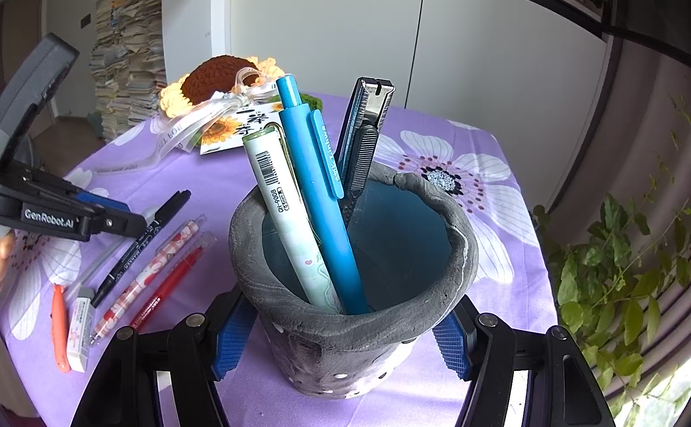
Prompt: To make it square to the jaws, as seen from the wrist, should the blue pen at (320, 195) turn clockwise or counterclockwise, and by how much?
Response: Turn it 14 degrees clockwise

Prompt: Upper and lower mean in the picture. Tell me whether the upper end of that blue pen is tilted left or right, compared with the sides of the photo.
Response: Left

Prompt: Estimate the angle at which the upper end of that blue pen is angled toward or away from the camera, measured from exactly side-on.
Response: 16 degrees toward

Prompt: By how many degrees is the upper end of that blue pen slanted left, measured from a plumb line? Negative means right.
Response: 19

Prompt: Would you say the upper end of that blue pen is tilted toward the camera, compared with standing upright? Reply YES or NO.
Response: NO

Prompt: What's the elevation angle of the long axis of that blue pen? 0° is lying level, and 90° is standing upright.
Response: 60 degrees

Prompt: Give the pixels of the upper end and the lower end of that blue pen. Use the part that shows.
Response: (288, 74) and (355, 315)

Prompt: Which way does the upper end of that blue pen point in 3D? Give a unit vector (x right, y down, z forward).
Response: [-0.24, -0.92, -0.31]

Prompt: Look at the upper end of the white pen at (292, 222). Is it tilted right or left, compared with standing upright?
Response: Left

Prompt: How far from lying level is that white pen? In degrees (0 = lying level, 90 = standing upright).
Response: 60 degrees

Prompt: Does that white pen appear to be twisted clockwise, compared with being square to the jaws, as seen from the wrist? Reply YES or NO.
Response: NO

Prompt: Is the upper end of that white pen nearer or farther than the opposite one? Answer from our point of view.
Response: Nearer

